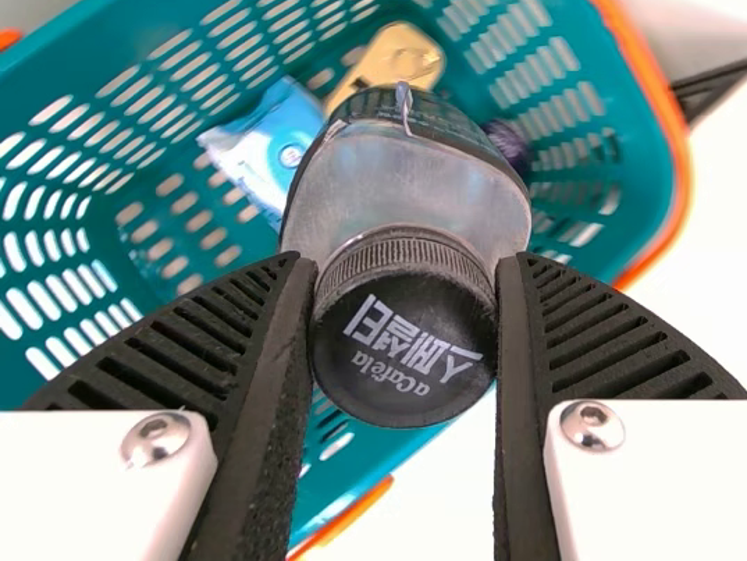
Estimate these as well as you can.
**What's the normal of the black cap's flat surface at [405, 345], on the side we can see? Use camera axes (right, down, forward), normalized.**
[-0.02, 0.41, -0.91]

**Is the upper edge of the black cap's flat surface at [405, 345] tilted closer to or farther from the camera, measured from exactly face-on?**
Closer to the camera

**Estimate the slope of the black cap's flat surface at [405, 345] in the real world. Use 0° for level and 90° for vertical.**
17 degrees

